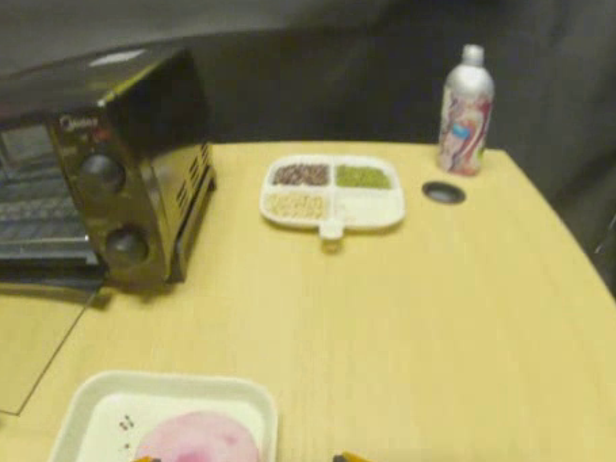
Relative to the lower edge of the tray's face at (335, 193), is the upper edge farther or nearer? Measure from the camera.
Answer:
farther
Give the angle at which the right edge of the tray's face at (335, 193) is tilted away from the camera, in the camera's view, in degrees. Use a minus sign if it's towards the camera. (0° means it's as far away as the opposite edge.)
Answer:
4
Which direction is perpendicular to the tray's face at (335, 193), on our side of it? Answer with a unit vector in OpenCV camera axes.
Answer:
x=0.00, y=-0.80, z=-0.61
